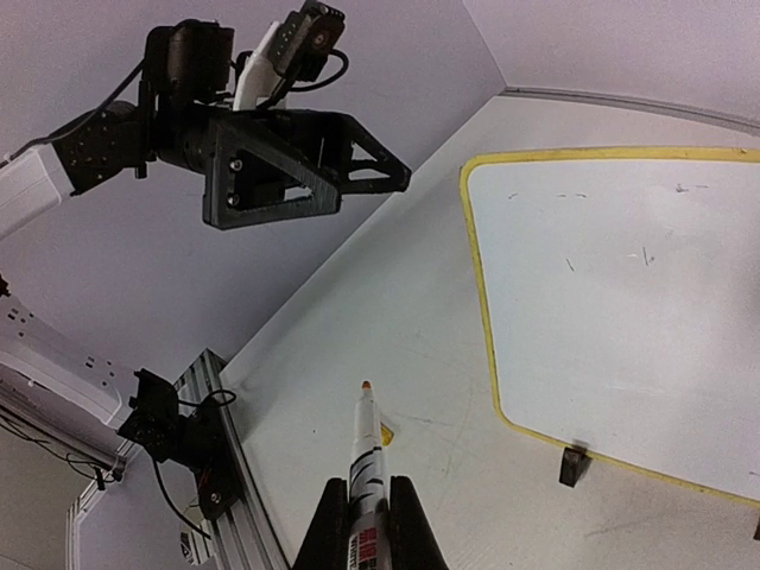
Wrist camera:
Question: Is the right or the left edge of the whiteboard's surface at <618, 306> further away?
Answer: left

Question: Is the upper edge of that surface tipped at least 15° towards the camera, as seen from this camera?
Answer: yes

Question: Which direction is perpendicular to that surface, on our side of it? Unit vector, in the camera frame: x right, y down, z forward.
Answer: (-0.70, 0.45, -0.56)

